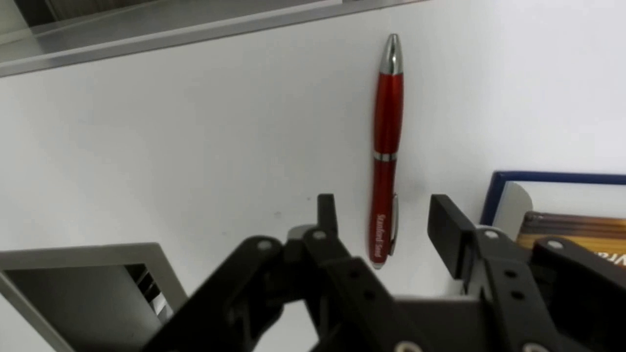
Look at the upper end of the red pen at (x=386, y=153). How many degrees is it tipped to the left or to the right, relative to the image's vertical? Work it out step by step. Ends: upper (x=393, y=33); lower (x=379, y=268)
Result: Right by 3 deg.
